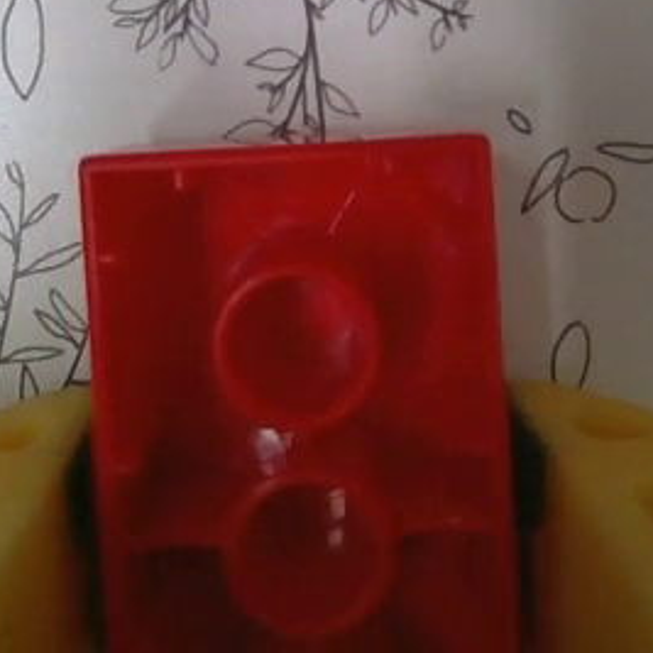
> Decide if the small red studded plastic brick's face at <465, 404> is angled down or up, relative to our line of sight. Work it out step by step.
Normal (right, down, forward): [0.06, 0.20, -0.98]
Result: Down.
